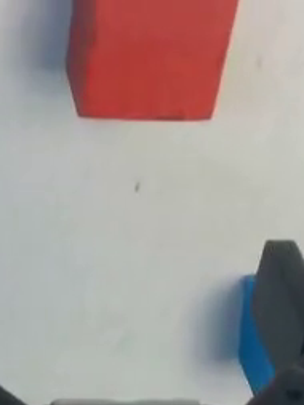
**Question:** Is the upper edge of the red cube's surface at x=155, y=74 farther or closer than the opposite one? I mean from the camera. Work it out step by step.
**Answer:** Normal (right, down, forward): x=0.13, y=0.50, z=-0.86
Result: Closer

